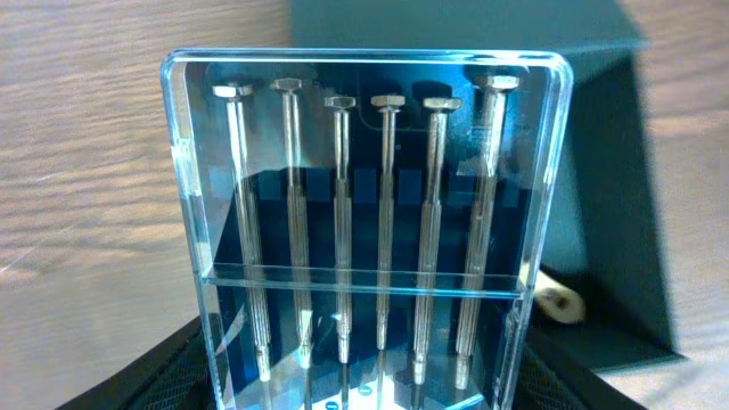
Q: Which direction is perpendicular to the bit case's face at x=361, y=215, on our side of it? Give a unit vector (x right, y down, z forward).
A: [-0.06, 0.26, -0.96]
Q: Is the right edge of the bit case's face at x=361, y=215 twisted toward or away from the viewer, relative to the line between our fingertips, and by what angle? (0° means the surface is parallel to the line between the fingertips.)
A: 3 degrees toward
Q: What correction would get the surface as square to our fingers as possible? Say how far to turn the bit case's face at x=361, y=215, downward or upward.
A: Turn it 11 degrees down
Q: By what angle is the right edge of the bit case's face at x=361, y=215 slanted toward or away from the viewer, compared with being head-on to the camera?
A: 4 degrees toward
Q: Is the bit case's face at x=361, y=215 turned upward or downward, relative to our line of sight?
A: Down
